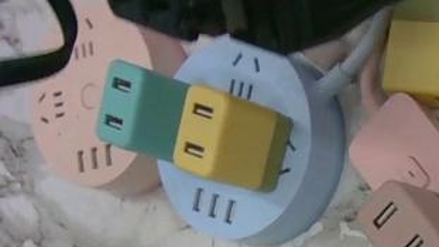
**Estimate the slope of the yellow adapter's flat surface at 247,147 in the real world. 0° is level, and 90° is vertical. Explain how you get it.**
Normal (right, down, forward): x=0.65, y=0.20, z=-0.74
Up: x=-0.70, y=-0.20, z=-0.69
Result: 89 degrees.

